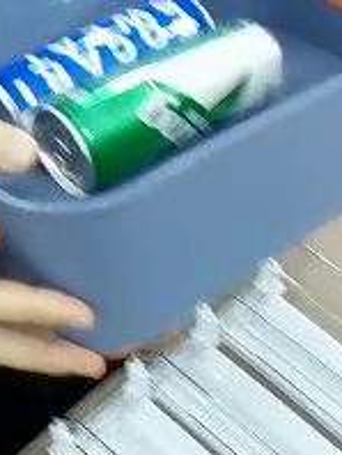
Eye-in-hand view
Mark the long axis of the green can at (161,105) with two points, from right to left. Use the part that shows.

(281,48) and (45,167)

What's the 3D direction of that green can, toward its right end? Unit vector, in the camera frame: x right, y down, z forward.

x=0.76, y=-0.47, z=0.45

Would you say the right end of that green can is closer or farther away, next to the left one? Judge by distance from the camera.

farther away

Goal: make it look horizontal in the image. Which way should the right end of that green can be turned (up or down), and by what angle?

turn it down by 27°

